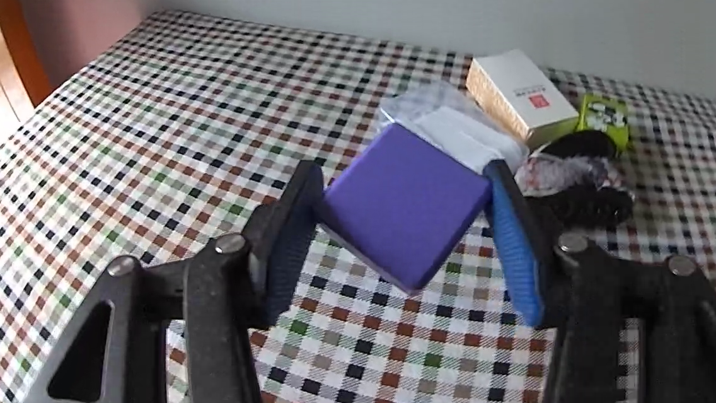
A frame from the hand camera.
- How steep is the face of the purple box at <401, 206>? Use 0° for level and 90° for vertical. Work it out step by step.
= Normal (right, down, forward): x=-0.12, y=-0.29, z=-0.95
Up: x=-0.02, y=-0.61, z=-0.79
Result: 21 degrees
